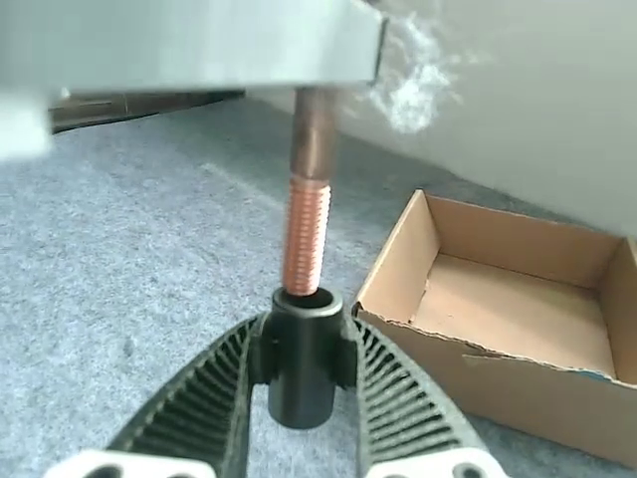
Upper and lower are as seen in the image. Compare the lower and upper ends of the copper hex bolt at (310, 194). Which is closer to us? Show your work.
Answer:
Ends: upper (319, 87); lower (300, 295)
Axis, lower to upper (right, down, forward): x=0.09, y=-0.91, z=-0.40
Result: Upper
